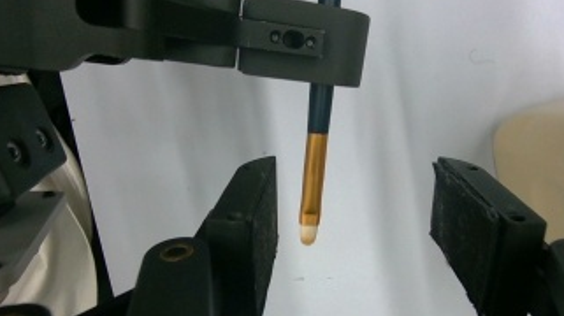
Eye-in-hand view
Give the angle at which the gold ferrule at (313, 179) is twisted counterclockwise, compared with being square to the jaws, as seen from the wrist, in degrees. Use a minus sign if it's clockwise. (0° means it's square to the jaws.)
-5

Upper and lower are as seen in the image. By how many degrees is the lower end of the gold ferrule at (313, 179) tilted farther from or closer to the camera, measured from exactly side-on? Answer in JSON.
{"direction": "farther", "degrees": 23}

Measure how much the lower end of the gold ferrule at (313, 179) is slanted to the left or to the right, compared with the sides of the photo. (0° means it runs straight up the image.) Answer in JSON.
{"direction": "left", "degrees": 5}

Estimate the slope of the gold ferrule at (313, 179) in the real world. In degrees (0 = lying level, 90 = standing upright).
12°.

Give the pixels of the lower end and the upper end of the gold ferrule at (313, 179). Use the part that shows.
(309, 226) and (317, 133)

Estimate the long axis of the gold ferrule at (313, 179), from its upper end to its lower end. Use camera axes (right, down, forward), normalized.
x=-0.06, y=0.94, z=0.33

